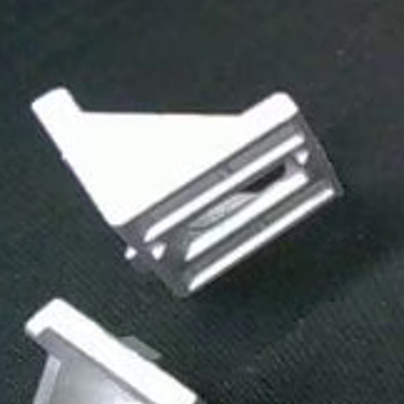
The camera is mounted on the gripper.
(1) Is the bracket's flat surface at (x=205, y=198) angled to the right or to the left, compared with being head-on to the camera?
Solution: To the right.
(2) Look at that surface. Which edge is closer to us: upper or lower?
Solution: The upper edge.
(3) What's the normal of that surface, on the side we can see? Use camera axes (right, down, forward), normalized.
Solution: x=0.44, y=0.65, z=-0.62
